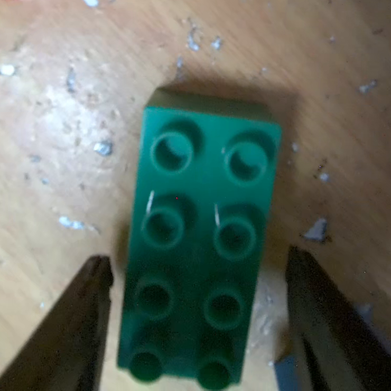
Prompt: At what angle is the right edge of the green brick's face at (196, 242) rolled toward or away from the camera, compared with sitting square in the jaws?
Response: 0 degrees.

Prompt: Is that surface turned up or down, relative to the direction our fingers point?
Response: Up.

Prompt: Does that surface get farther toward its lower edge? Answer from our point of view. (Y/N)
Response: Y

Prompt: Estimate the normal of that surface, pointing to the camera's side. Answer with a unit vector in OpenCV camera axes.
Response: x=0.02, y=0.41, z=-0.91

